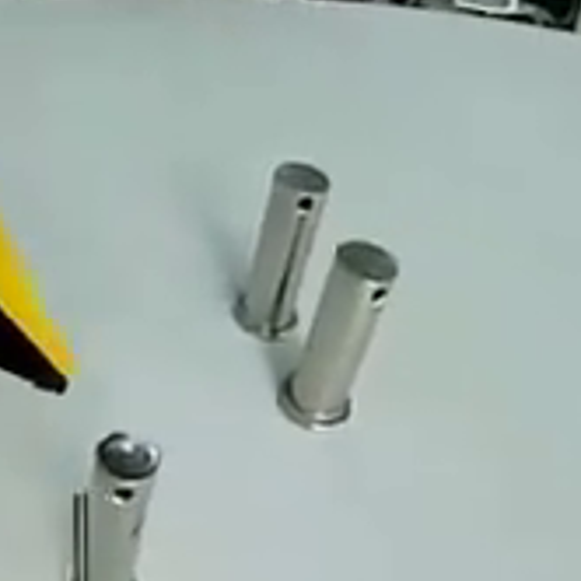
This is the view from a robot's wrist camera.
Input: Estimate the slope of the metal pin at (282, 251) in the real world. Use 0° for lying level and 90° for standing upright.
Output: 90 deg
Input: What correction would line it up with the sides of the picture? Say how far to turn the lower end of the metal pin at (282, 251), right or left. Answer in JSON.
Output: {"turn": "right", "degrees": 15}
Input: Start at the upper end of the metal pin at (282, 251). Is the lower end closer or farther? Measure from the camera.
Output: Farther
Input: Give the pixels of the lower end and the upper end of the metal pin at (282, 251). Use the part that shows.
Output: (258, 338) and (305, 163)
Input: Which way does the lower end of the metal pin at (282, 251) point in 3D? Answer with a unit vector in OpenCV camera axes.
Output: [-0.24, 0.77, 0.59]
